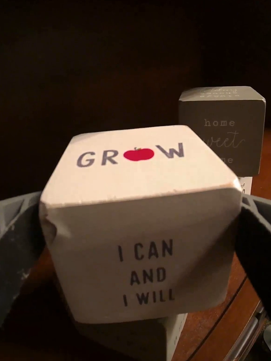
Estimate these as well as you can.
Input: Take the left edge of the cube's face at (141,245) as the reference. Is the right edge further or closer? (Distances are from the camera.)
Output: Further
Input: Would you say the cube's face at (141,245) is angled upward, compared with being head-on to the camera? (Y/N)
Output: N
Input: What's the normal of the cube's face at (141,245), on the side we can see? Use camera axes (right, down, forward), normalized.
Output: [0.09, 0.47, -0.88]
